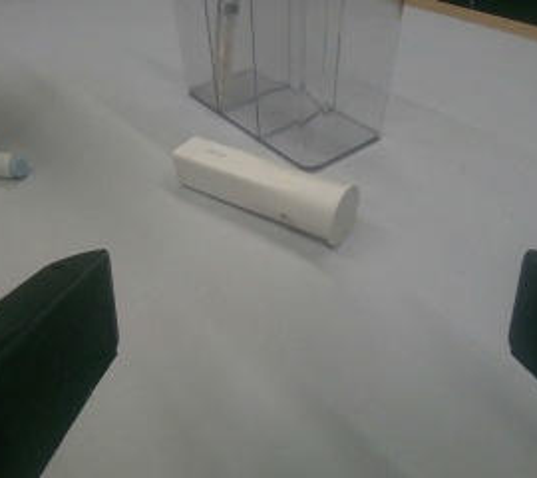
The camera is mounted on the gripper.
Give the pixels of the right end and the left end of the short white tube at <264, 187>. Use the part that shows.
<353, 222> and <174, 152>
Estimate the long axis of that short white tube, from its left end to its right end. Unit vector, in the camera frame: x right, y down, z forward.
(0.80, 0.37, -0.47)
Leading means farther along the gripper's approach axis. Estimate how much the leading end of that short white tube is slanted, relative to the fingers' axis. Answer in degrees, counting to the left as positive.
55
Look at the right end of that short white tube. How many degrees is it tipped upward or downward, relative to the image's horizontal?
21 deg down
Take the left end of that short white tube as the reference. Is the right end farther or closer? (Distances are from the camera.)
Closer
